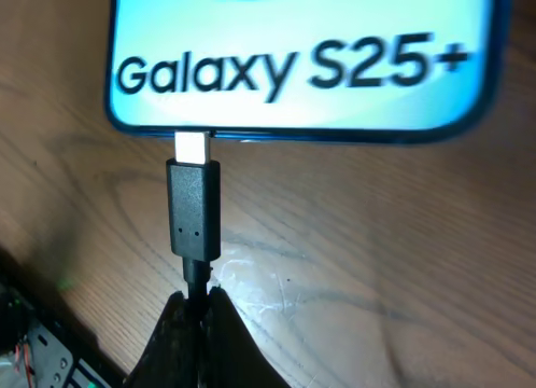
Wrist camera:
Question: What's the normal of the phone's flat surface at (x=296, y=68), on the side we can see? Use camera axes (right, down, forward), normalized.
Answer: x=-0.21, y=0.04, z=-0.98

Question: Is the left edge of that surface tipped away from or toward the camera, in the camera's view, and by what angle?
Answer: away by 9 deg

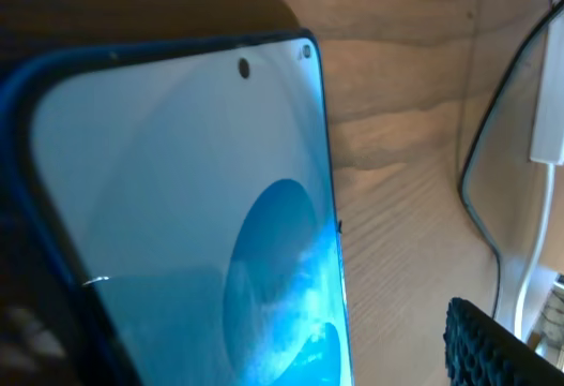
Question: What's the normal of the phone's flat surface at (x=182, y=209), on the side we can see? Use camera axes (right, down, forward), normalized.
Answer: x=0.69, y=0.14, z=-0.71

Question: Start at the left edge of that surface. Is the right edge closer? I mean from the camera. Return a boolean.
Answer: false

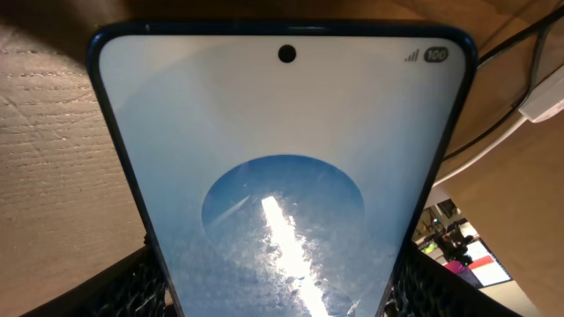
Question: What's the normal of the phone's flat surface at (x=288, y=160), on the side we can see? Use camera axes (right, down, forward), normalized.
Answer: x=0.02, y=0.49, z=-0.87

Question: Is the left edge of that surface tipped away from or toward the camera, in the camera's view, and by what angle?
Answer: toward by 3 deg

